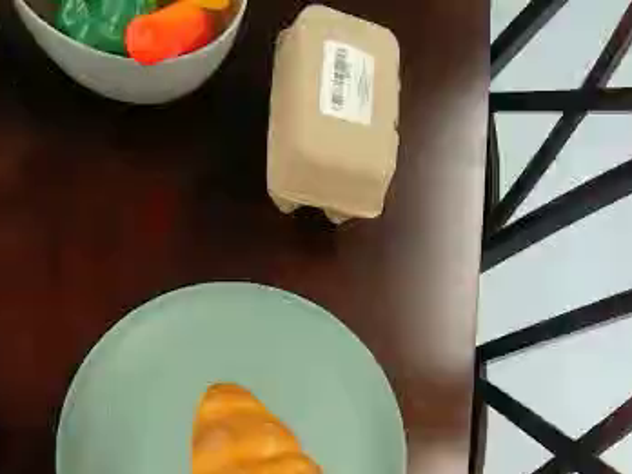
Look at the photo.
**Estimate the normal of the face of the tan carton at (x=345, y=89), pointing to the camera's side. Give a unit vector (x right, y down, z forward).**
[0.32, -0.48, -0.82]

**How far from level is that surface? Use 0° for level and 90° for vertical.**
2 deg

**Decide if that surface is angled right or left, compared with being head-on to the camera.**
Right

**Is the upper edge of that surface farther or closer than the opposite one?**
Farther

